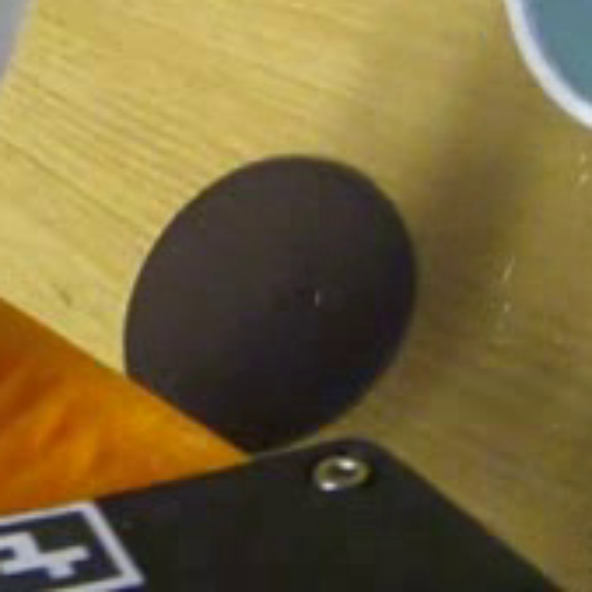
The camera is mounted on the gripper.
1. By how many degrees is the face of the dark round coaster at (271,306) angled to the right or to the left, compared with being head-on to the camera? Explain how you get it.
Normal (right, down, forward): (-0.49, -0.03, -0.87)
Result: To the left by 30°.
